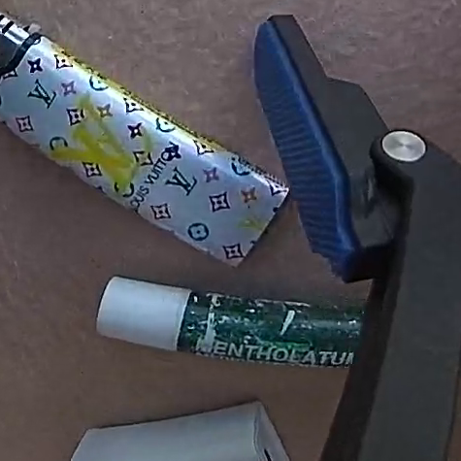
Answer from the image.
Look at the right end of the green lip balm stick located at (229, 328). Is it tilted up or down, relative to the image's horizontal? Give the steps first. Ends: right (361, 340); left (99, 302)
Result: Down
